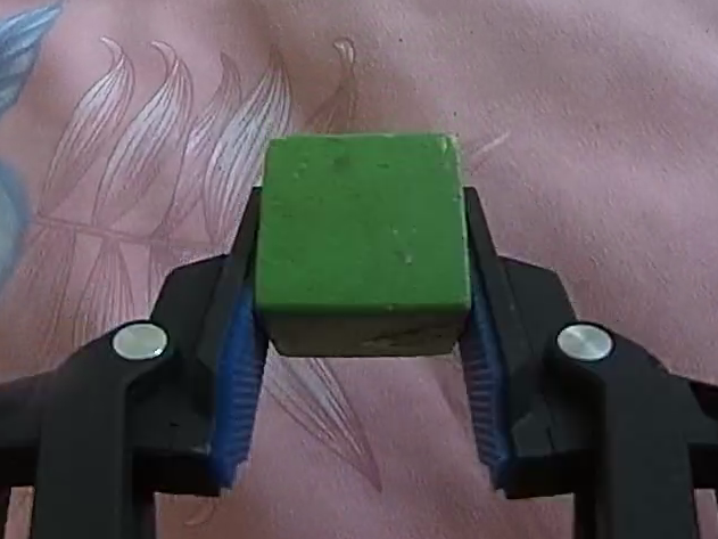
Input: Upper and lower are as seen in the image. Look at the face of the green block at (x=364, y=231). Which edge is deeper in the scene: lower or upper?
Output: upper
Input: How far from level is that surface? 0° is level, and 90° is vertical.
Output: 15 degrees
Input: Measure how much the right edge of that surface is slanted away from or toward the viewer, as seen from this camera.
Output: 1 degree toward
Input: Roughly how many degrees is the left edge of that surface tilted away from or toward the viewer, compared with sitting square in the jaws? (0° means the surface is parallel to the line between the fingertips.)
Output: 2 degrees away
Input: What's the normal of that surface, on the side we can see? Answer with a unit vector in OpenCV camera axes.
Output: x=-0.03, y=-0.33, z=-0.94
